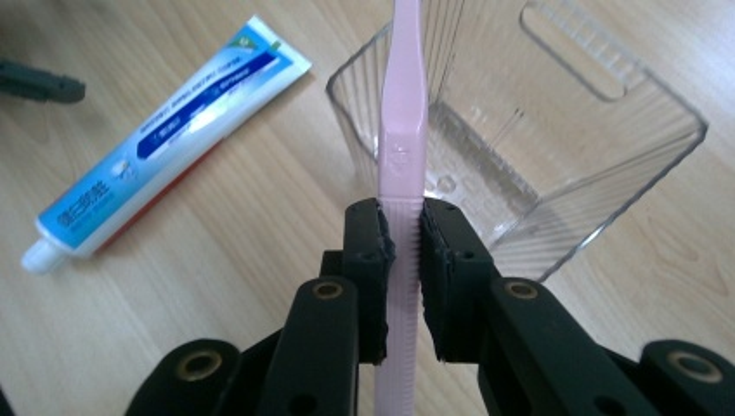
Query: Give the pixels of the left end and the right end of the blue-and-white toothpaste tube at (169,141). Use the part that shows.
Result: (26,268) and (288,36)
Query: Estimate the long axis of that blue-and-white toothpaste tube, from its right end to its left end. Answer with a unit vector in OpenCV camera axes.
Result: (-0.65, 0.72, -0.24)
